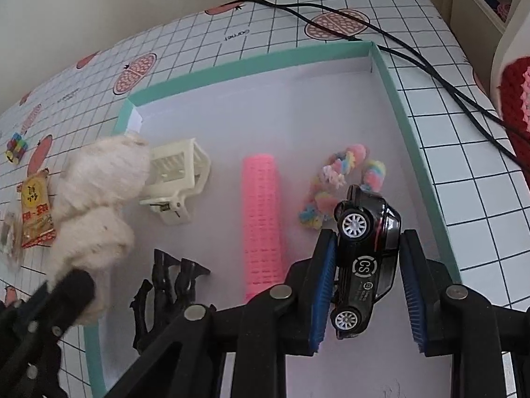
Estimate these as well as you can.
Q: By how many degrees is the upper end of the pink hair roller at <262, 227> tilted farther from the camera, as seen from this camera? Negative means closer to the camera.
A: 24
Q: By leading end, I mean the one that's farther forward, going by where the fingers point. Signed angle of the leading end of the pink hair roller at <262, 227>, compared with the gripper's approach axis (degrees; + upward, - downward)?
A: 42
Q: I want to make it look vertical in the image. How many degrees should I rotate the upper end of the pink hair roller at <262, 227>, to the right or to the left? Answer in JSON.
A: {"turn": "right", "degrees": 3}
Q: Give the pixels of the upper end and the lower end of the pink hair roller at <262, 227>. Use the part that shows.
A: <261, 153> and <268, 300>
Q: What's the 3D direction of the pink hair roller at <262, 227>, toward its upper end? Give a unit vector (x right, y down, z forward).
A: [-0.02, -0.88, 0.47]
